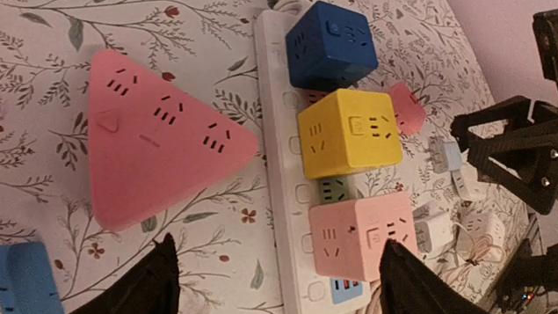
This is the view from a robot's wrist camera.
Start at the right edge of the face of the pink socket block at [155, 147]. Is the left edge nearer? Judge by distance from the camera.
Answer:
yes
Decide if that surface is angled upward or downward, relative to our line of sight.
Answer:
up
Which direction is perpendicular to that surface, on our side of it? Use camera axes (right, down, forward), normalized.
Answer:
[0.50, -0.38, -0.78]
